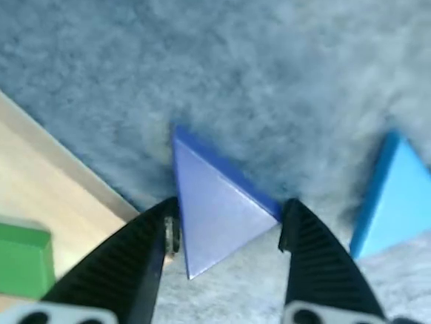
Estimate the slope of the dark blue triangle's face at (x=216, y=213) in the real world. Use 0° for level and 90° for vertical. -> 4 degrees
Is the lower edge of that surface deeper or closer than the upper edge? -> deeper
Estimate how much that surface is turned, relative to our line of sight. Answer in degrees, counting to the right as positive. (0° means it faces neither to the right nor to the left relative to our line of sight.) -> -2
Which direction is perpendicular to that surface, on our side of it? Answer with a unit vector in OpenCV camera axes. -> [-0.03, 0.52, -0.86]
